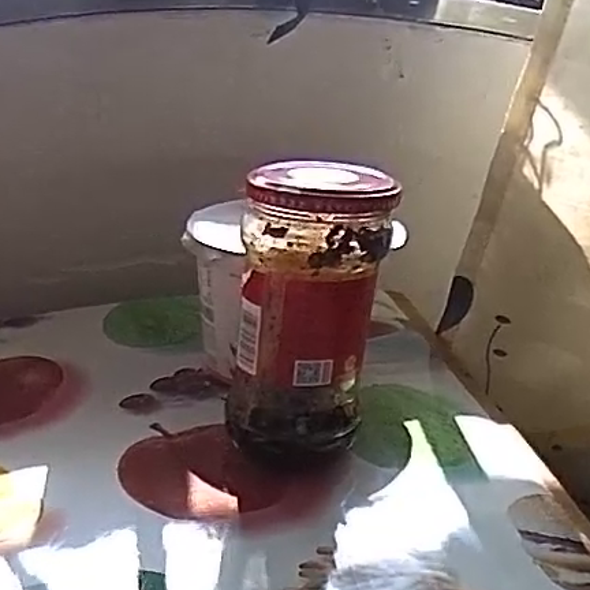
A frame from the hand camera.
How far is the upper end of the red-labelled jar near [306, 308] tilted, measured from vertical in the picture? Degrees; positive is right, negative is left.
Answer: 7
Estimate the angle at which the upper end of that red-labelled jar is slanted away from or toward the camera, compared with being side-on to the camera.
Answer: 22 degrees toward.
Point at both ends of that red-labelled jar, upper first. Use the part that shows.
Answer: [328, 161] and [291, 458]
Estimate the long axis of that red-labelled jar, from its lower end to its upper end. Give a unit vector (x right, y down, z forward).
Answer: (0.08, -0.93, -0.35)
